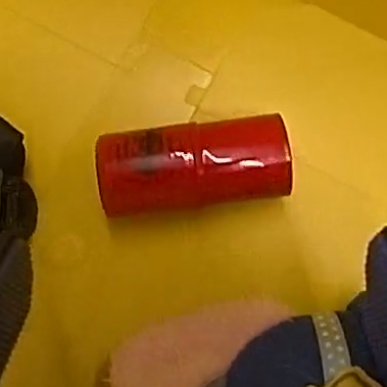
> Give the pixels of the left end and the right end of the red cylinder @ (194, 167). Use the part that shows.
(97, 180) and (290, 152)
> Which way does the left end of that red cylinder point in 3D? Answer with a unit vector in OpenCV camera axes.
(-0.99, 0.14, -0.02)
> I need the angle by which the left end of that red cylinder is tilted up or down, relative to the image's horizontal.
8 degrees down
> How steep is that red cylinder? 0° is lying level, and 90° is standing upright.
1 degree
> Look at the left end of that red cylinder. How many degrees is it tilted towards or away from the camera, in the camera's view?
1 degree towards
